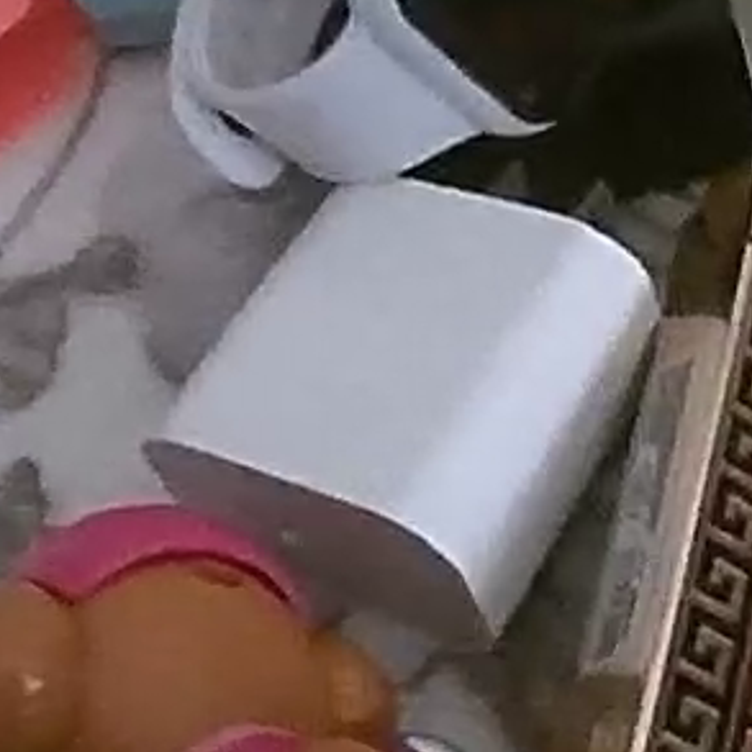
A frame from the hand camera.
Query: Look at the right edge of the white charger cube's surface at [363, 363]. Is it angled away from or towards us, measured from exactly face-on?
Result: Towards
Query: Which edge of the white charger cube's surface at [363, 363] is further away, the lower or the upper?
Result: Upper
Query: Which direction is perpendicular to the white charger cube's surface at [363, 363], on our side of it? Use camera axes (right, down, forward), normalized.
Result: [-0.26, -0.60, -0.75]
